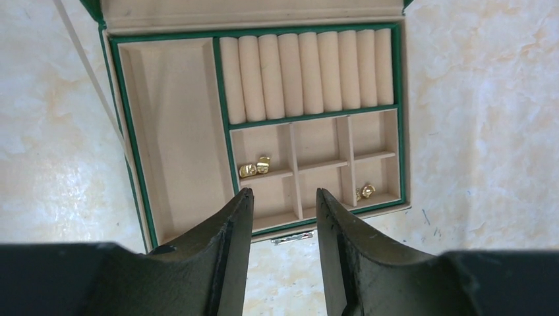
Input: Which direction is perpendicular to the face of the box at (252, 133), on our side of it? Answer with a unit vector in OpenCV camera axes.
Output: x=0.25, y=0.24, z=-0.94
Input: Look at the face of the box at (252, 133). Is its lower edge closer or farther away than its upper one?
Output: Farther away
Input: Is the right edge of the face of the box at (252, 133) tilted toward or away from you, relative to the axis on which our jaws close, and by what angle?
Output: 15 degrees away
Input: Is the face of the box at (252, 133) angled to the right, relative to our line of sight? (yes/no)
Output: Yes
